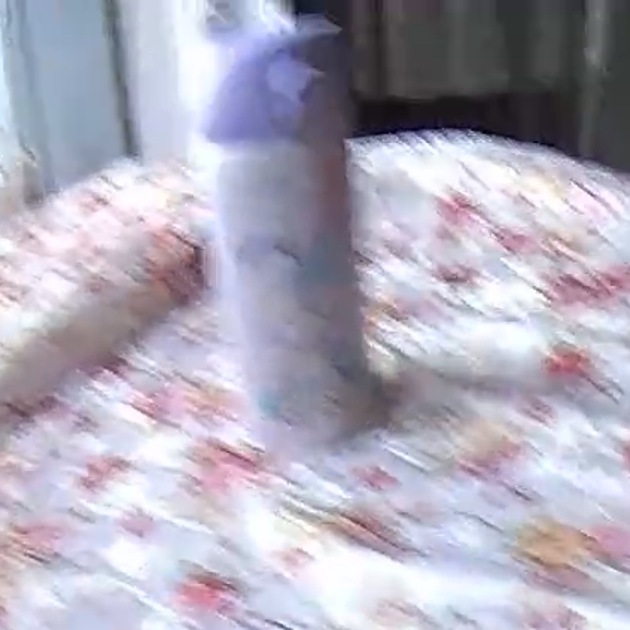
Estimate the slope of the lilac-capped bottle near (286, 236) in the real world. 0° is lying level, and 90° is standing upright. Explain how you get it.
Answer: Ends: upper (277, 24); lower (310, 451)
Axis, lower to upper (right, down, forward): [-0.13, -0.89, -0.43]
Up: [-0.17, -0.89, -0.43]
Result: 87°
